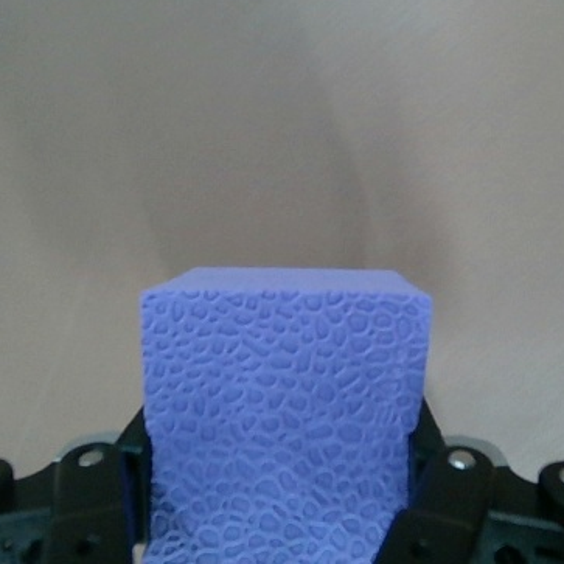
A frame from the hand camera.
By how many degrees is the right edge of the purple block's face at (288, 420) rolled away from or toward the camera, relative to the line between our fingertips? away by 1 deg
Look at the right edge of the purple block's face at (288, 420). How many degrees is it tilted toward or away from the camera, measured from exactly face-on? toward by 2 deg
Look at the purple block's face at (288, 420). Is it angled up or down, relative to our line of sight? down
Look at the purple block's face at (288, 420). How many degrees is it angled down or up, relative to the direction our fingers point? up by 3 deg
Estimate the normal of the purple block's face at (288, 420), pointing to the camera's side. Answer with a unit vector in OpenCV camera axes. x=-0.05, y=0.18, z=-0.98
